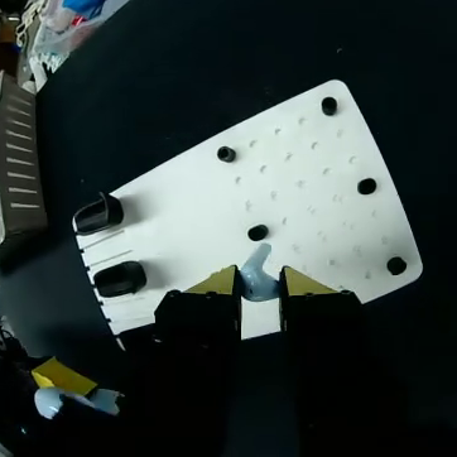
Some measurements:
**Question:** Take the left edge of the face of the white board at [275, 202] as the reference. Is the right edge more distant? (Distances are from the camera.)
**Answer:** No

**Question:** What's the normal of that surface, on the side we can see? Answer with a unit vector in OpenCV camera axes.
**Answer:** [-0.36, 0.14, -0.92]

